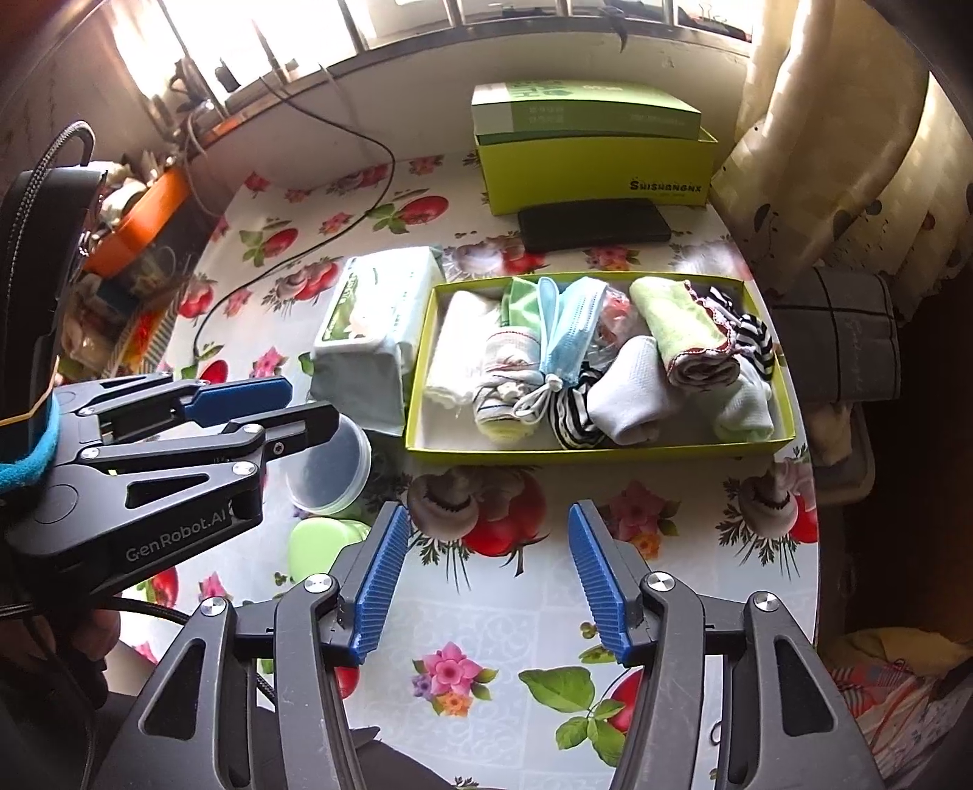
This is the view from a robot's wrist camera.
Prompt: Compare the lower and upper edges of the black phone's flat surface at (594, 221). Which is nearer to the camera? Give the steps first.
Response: Normal (right, down, forward): x=-0.19, y=-0.46, z=-0.87
Result: Lower

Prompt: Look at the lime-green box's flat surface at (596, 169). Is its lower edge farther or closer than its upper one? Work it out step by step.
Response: Normal (right, down, forward): x=0.02, y=0.88, z=-0.47
Result: Farther

